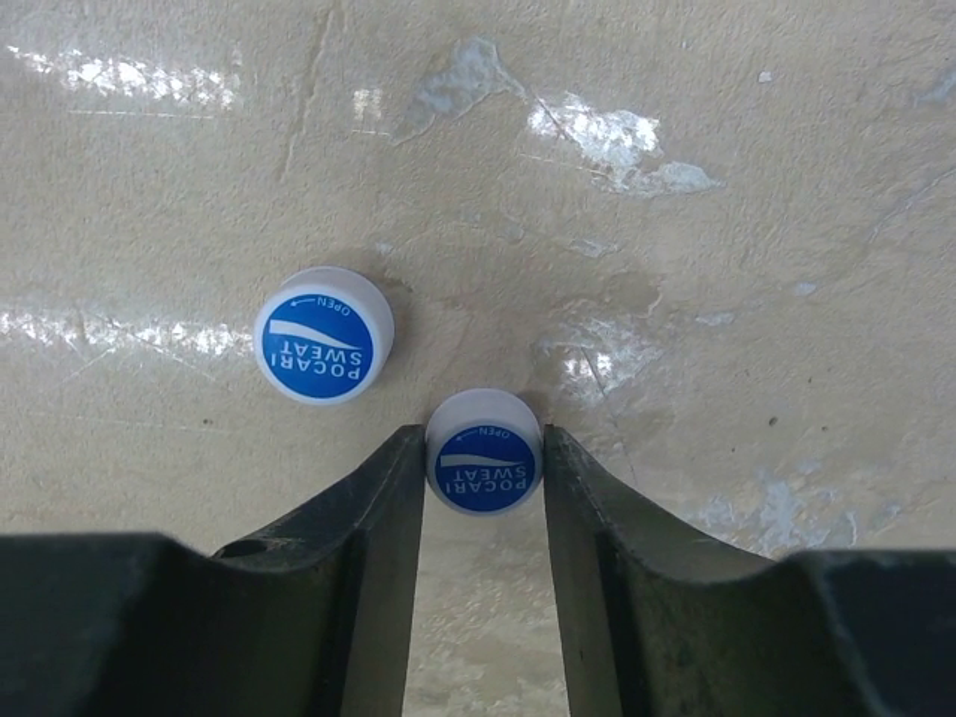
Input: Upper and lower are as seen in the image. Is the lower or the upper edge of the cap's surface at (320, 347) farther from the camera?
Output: The lower edge.
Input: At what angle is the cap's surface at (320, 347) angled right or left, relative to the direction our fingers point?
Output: Right by 4 degrees.
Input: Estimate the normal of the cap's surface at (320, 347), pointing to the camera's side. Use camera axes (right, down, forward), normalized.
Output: [0.03, 0.34, -0.94]
